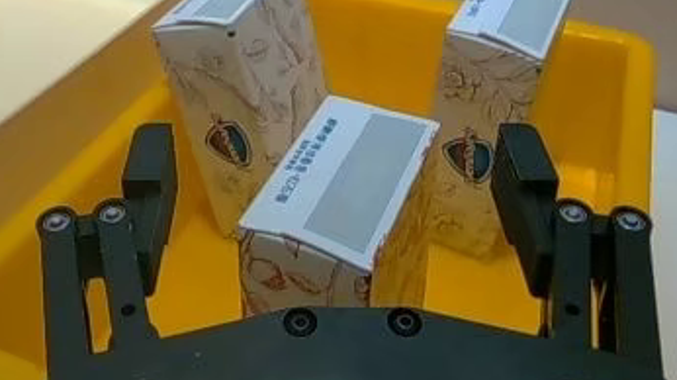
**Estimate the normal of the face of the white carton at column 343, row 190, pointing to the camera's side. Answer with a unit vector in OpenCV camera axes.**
x=0.02, y=-0.75, z=-0.66

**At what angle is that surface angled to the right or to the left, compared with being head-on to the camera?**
right by 2 degrees

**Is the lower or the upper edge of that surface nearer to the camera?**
lower

